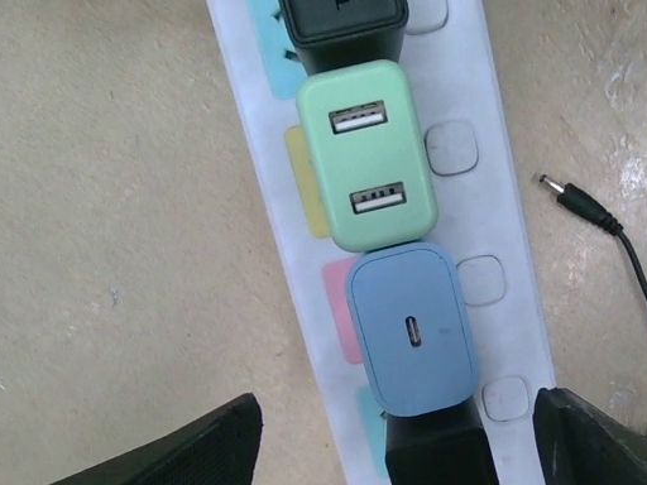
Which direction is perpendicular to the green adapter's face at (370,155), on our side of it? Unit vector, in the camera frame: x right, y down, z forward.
x=-0.16, y=0.09, z=-0.98
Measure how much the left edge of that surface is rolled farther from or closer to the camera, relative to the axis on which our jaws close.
Closer by 1 degree.
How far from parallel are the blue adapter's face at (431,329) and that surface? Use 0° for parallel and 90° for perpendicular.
2 degrees.
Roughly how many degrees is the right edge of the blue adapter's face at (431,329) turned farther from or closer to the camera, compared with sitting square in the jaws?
0 degrees.
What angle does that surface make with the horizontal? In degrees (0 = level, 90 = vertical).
4 degrees.
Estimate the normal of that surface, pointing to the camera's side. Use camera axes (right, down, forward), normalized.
x=-0.19, y=0.07, z=-0.98
